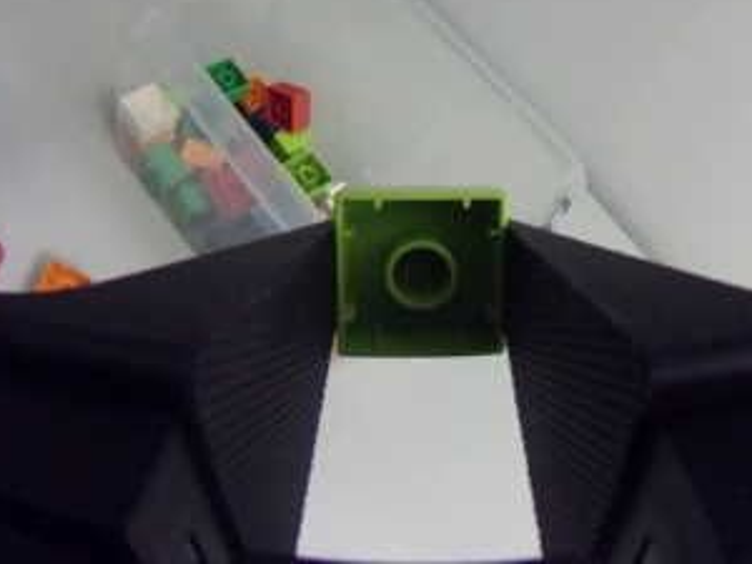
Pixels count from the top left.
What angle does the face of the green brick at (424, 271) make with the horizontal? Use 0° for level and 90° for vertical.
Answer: 49°.
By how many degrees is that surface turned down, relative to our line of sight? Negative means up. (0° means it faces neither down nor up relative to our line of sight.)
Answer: 14
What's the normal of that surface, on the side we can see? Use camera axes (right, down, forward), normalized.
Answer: (-0.04, 0.26, -0.97)
